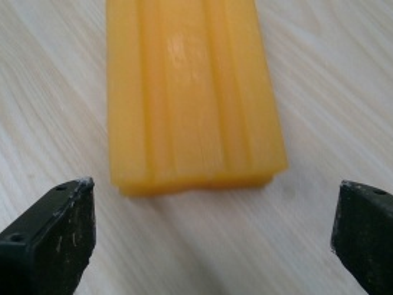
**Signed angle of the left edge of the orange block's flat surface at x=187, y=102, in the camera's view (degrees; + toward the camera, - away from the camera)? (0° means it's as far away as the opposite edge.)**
3

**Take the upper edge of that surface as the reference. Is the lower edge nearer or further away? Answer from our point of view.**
nearer

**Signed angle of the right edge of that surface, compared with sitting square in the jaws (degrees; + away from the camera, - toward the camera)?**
2

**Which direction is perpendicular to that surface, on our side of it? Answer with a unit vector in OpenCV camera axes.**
(0.08, -0.36, -0.93)

